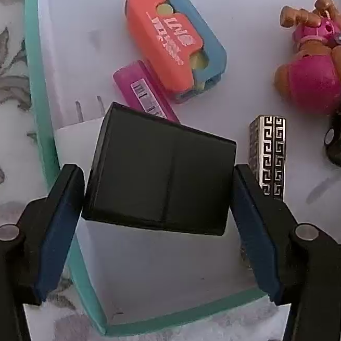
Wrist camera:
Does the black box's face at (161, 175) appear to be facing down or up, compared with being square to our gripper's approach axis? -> Up.
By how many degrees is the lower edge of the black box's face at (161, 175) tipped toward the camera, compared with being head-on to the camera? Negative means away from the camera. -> 6
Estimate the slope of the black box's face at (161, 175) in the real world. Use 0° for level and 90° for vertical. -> 15°.
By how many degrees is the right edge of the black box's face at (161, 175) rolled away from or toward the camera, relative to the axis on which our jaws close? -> 13° away.
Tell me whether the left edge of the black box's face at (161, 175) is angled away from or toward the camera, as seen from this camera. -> Toward.
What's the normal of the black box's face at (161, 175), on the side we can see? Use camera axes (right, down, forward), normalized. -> (0.30, -0.12, -0.95)
